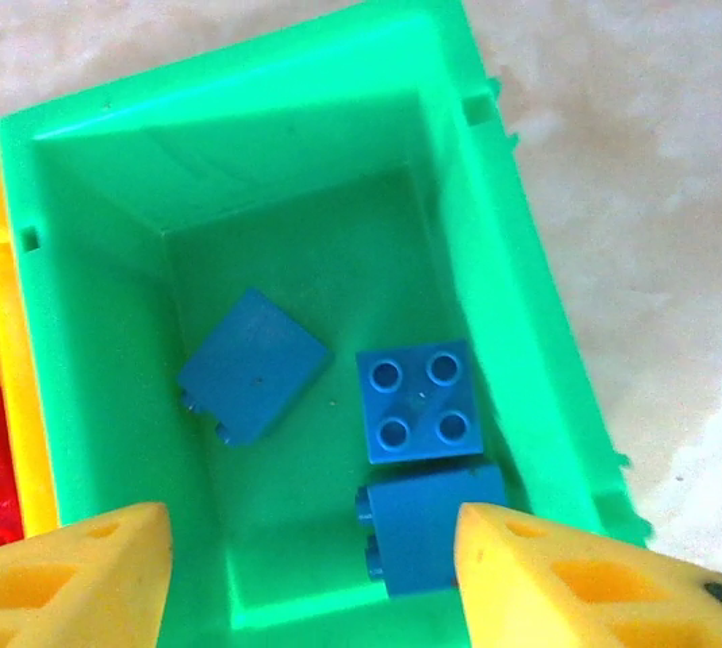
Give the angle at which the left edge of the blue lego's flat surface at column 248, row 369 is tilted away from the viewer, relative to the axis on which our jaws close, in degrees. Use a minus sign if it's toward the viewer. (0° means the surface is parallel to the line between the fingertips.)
8
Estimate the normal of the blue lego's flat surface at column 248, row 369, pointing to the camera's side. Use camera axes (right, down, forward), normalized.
x=-0.04, y=-0.15, z=-0.99
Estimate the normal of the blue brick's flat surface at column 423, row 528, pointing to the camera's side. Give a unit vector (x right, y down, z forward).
x=-0.05, y=-0.11, z=-0.99
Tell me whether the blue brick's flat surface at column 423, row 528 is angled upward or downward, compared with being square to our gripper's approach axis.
Up
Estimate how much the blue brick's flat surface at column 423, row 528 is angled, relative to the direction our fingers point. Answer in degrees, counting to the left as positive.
10
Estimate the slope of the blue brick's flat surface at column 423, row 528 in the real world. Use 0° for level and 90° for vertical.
2 degrees
